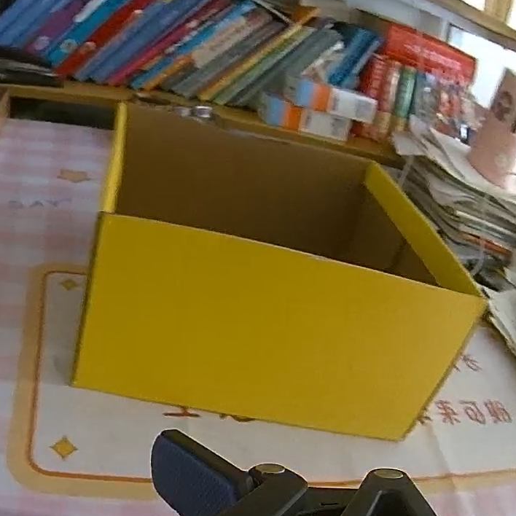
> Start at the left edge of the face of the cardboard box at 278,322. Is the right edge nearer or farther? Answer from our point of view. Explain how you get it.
Normal (right, down, forward): x=0.15, y=0.51, z=-0.85
Result: farther
